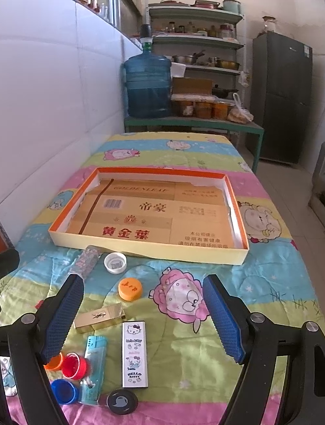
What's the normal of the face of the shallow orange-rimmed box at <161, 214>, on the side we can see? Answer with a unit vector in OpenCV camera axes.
x=0.02, y=-0.78, z=-0.62
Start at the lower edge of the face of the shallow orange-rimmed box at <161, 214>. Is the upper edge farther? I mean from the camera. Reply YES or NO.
YES
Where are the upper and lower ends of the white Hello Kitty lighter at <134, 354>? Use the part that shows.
<135, 321> and <134, 387>
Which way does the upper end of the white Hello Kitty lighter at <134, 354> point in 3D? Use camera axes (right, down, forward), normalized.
x=-0.07, y=-0.62, z=0.78
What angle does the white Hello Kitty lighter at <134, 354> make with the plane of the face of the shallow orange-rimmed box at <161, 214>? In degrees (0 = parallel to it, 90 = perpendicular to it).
0 degrees
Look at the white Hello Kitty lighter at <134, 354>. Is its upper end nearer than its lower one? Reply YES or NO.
NO
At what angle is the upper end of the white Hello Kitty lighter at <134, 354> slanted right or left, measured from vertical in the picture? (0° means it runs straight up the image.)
1 degree right
